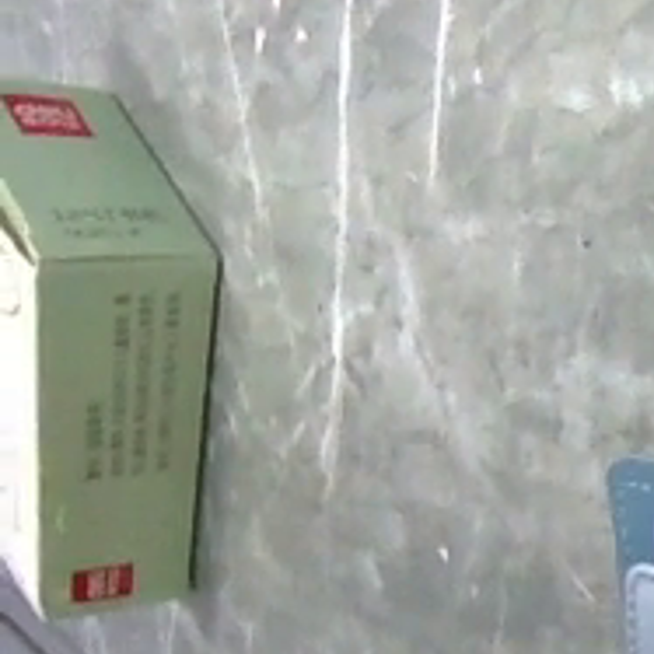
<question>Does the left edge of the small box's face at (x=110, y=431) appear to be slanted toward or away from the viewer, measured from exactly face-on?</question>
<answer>Toward.</answer>
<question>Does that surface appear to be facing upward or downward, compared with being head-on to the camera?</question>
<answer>Down.</answer>
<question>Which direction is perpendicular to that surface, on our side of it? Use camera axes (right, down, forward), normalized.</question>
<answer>(0.34, 0.64, -0.69)</answer>
